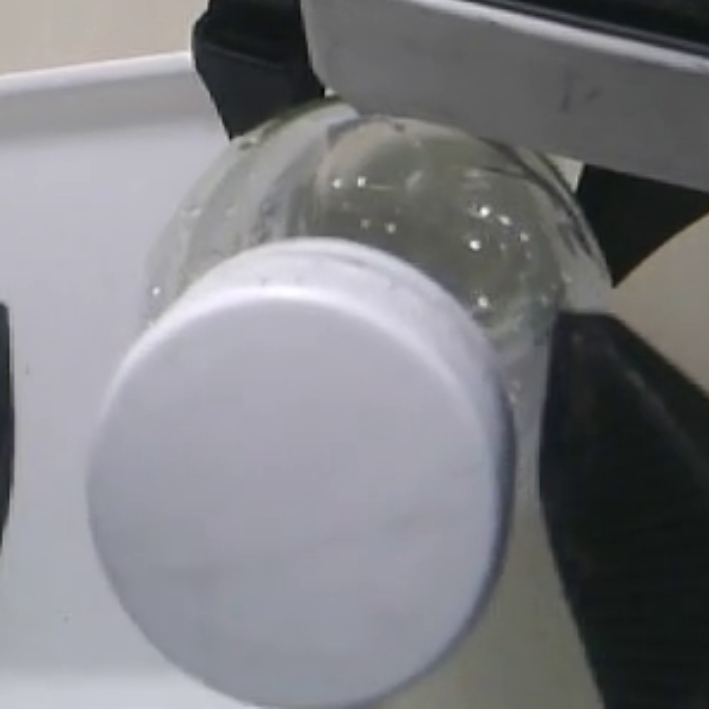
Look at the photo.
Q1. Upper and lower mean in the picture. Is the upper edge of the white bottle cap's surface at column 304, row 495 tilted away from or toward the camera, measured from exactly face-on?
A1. toward

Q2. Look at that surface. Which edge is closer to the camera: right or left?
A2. right

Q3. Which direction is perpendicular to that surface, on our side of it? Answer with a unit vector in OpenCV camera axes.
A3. x=-0.18, y=0.14, z=-0.97

